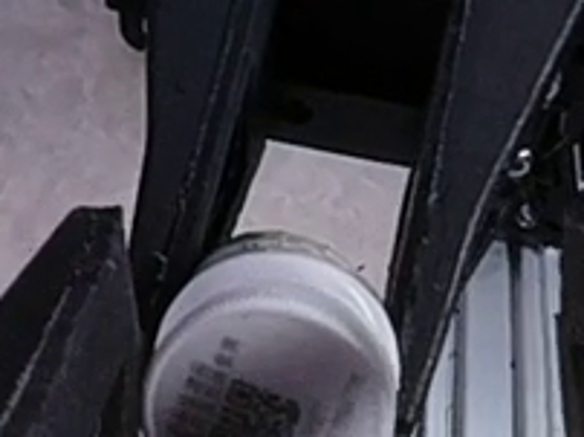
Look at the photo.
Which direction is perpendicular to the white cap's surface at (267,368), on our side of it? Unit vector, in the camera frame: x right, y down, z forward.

(-0.04, 0.22, -0.98)

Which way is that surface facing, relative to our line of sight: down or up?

Down

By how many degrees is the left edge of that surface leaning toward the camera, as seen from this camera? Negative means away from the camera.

-4

